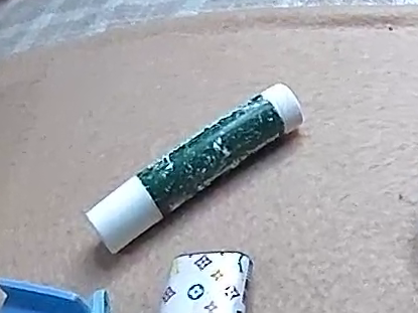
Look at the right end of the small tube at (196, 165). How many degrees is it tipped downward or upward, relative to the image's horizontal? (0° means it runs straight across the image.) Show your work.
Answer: Ends: right (297, 99); left (99, 237)
Result: 35° up.
